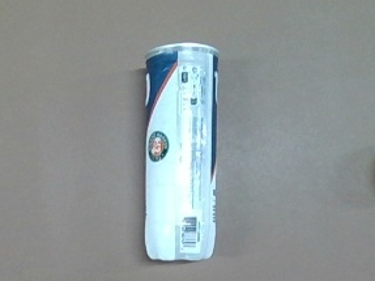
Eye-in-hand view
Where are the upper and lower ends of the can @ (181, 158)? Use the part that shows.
(183, 44) and (178, 260)
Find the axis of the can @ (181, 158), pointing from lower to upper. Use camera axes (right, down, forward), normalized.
(0.01, -0.99, 0.16)
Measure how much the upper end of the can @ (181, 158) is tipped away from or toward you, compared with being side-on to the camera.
Away by 8°
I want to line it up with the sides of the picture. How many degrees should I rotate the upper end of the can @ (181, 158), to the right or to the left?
Turn it left by 1°
